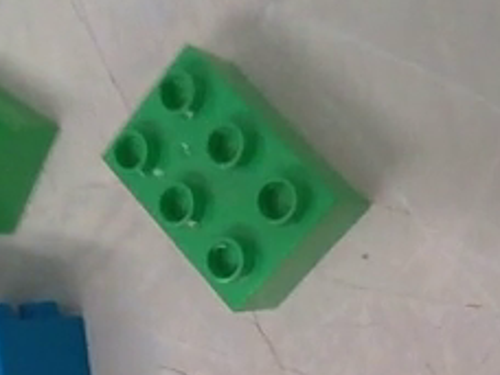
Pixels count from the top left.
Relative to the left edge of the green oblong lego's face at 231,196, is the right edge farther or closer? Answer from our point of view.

closer

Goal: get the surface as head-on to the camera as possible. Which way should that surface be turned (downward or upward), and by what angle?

turn it 4 degrees downward

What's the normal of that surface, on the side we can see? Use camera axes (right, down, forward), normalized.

x=-0.45, y=-0.07, z=-0.89

